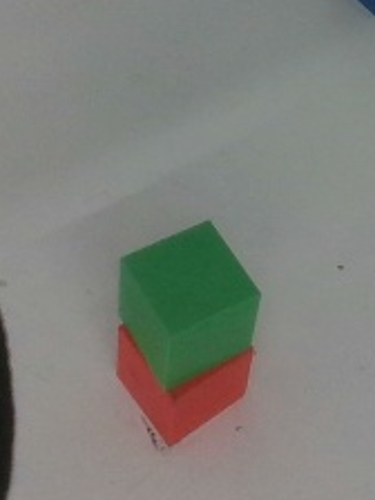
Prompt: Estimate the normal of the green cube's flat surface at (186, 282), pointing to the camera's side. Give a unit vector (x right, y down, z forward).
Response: [0.04, -0.54, -0.84]

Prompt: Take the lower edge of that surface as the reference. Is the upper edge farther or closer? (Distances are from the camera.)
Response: Farther

